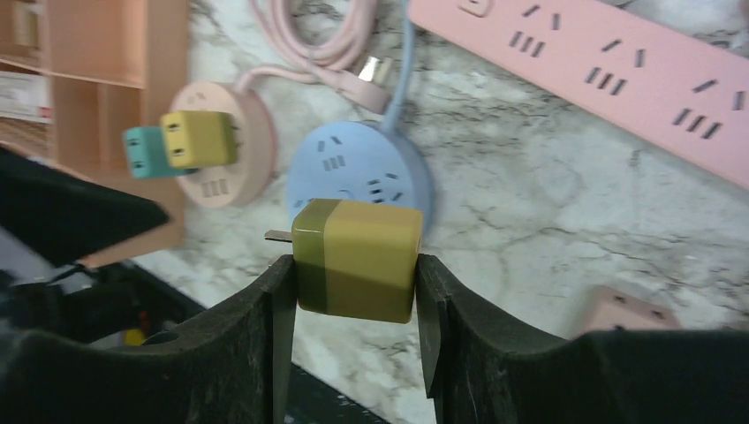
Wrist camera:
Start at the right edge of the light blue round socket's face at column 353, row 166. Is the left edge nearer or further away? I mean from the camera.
Further away.

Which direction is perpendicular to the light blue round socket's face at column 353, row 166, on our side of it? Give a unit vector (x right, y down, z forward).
(-0.50, 0.17, -0.85)

